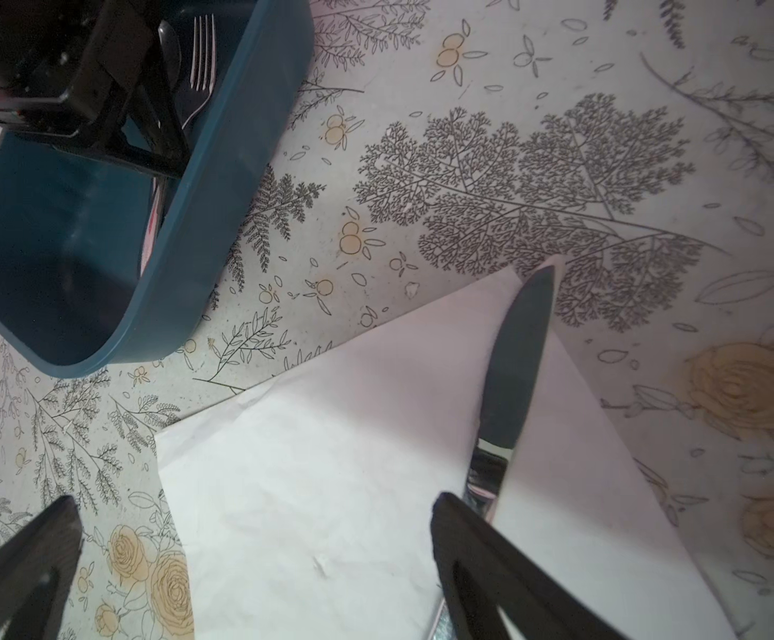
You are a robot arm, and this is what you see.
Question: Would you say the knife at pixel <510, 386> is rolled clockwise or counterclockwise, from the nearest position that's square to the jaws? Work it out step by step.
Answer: Ends: upper <543, 257>; lower <476, 514>
Axis, lower to upper (right, down, forward): [0.27, -0.95, 0.13]
Fingers: [-0.31, -0.47, 0.83]
Result: clockwise

